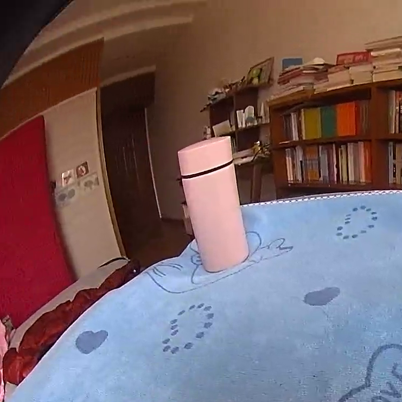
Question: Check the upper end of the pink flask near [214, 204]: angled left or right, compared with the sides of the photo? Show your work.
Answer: Ends: upper [205, 139]; lower [227, 269]
Result: left

